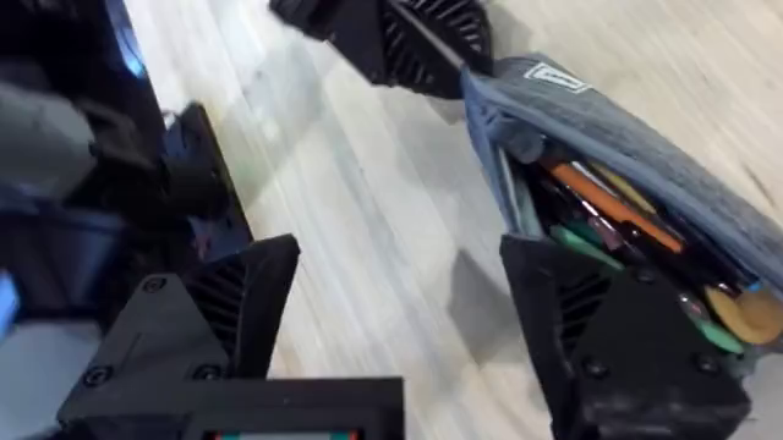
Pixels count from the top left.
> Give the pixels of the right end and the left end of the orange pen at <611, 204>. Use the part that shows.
<681, 250> and <548, 163>
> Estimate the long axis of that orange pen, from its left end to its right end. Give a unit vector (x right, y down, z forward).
[0.67, 0.59, -0.44]
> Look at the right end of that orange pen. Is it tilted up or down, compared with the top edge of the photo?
down
